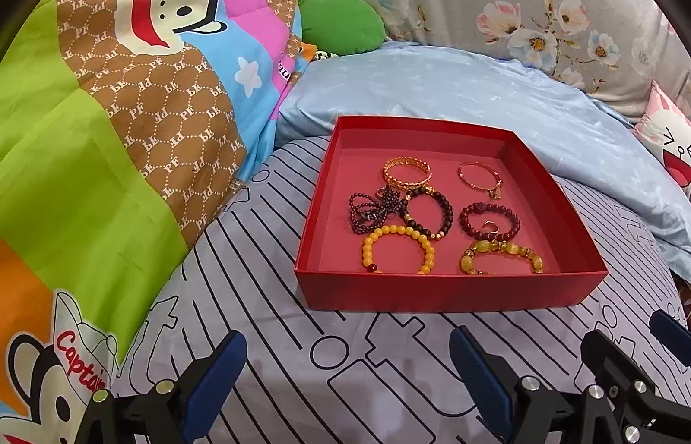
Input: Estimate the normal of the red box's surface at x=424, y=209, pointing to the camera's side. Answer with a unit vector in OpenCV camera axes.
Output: x=-0.06, y=-0.72, z=-0.69
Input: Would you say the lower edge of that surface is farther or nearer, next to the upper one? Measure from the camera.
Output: Nearer.
